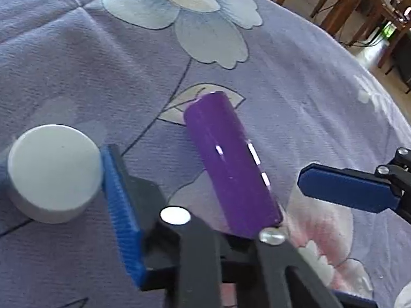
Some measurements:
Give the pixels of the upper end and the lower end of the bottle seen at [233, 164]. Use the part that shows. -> [200, 96] and [260, 234]
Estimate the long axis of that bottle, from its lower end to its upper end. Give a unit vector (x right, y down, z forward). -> x=-0.42, y=-0.89, z=0.18
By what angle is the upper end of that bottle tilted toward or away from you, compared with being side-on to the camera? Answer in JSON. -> {"direction": "away", "degrees": 7}
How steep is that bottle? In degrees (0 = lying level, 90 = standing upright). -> 0 degrees
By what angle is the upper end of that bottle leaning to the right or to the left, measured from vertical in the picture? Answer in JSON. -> {"direction": "left", "degrees": 23}
